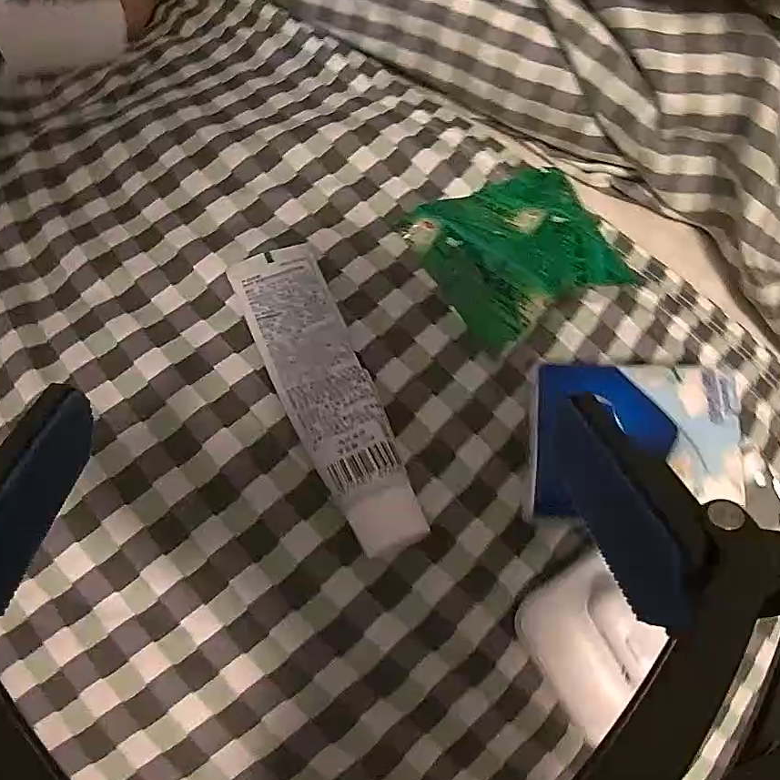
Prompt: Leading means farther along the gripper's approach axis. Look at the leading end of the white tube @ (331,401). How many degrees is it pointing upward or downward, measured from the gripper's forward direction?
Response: 29 degrees upward

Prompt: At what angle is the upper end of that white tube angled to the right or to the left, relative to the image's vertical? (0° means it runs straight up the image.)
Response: 25 degrees to the left

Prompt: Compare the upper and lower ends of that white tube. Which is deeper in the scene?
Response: the upper end

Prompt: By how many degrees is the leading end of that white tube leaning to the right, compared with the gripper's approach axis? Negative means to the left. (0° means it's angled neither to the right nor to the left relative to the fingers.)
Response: -25

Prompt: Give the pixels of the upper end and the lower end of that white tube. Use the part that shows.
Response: (262,251) and (403,548)

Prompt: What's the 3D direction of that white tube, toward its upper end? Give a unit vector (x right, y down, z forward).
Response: (-0.44, -0.80, 0.41)

